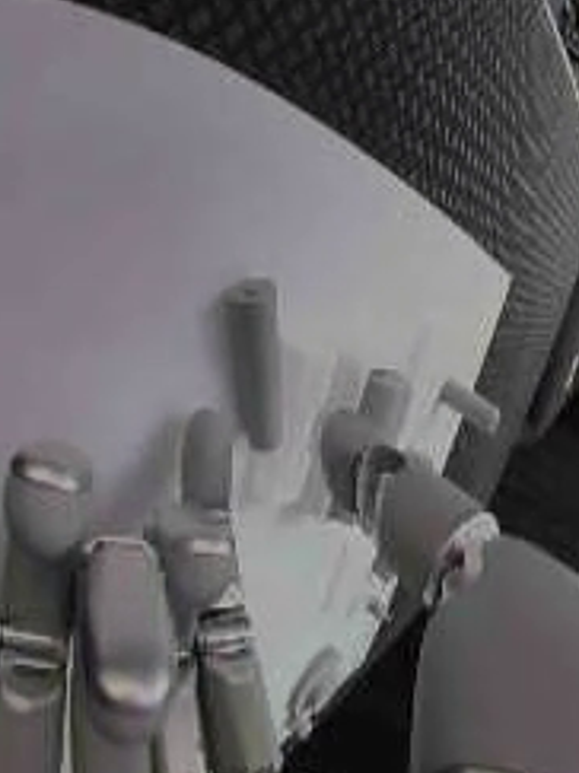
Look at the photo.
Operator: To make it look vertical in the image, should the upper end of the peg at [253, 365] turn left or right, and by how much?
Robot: Turn it 7 deg right
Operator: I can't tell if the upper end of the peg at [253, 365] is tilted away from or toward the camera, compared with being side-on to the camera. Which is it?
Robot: Toward the camera
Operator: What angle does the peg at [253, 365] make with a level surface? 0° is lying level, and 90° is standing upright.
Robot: 1 deg
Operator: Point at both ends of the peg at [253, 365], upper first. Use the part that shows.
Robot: [244, 279] and [263, 450]
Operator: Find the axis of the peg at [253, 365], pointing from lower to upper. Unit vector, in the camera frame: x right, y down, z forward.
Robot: (-0.07, -0.82, -0.56)
